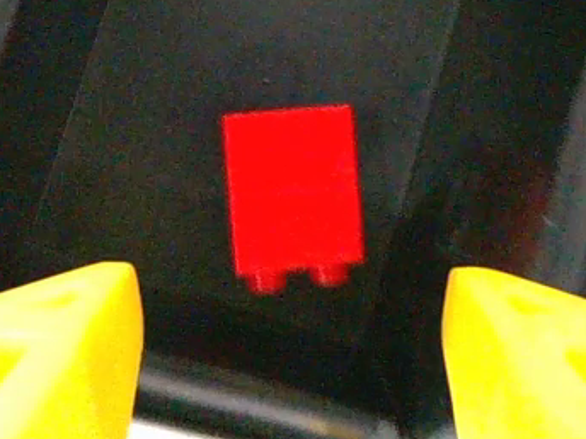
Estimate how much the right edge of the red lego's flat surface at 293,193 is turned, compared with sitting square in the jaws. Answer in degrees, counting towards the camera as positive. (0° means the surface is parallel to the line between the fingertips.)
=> -8
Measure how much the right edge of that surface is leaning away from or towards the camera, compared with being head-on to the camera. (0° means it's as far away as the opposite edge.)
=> 7° away from the camera
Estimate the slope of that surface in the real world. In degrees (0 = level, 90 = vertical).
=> 1°
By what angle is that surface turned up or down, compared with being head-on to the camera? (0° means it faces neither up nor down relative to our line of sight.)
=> 5° down
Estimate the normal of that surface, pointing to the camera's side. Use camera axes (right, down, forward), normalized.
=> [0.13, 0.13, -0.98]
